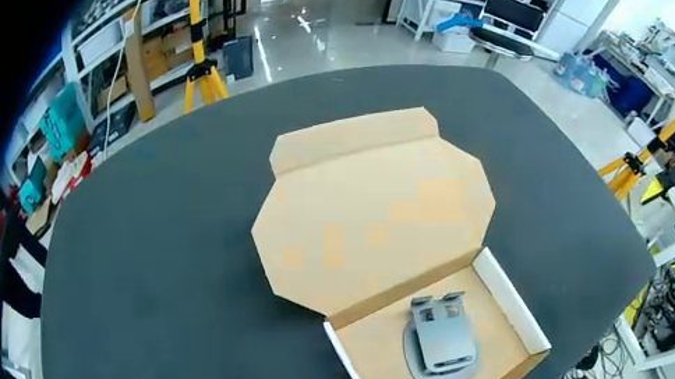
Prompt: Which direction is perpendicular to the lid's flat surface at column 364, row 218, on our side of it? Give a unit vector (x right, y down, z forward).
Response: [0.14, -0.36, -0.92]

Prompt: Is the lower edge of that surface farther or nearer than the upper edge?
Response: Nearer

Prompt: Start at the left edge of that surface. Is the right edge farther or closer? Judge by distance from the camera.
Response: Farther

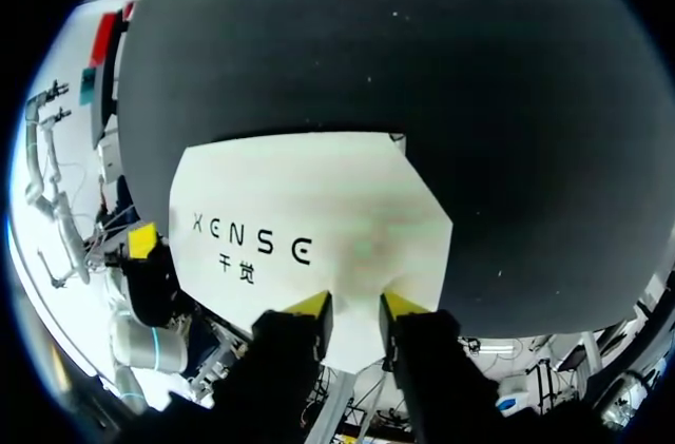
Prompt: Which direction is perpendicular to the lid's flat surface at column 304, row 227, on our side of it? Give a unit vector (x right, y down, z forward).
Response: [-0.37, 0.07, -0.92]

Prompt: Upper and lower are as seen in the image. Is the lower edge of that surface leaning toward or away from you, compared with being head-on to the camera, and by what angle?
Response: Away by 6°

